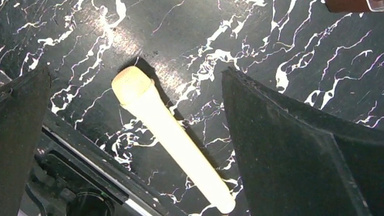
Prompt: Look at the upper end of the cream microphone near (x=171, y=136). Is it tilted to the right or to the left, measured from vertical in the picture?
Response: left

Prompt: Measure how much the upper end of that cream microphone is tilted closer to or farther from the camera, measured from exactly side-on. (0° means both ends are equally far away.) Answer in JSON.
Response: {"direction": "closer", "degrees": 33}

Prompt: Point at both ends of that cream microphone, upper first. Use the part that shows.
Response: (x=120, y=72) and (x=231, y=210)

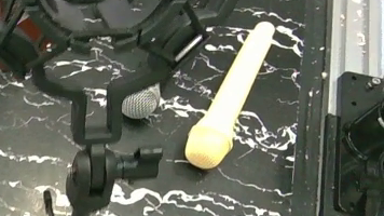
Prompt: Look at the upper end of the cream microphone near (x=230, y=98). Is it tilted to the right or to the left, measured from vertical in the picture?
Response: right

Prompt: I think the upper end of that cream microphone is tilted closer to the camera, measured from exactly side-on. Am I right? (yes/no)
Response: no

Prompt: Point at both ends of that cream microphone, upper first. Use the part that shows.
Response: (x=268, y=22) and (x=195, y=166)

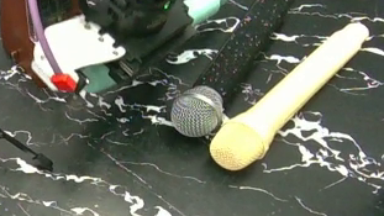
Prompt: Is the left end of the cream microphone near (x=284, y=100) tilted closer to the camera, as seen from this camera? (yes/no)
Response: yes

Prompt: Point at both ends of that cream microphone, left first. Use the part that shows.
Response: (x=219, y=164) and (x=362, y=24)

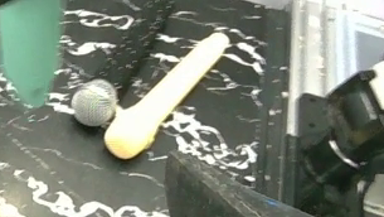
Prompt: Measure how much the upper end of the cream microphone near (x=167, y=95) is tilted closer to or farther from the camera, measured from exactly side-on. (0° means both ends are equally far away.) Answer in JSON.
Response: {"direction": "farther", "degrees": 45}

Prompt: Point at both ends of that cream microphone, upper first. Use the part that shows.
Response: (x=225, y=35) and (x=111, y=152)

